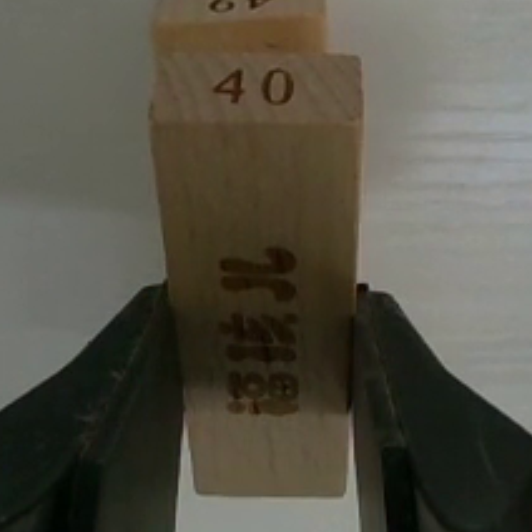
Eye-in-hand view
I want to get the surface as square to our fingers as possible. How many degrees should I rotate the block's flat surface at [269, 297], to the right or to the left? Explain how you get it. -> Normal (right, down, forward): [-0.06, 0.69, -0.72]
Fingers: [0.02, -0.82, 0.58]
Result: turn it 2° right
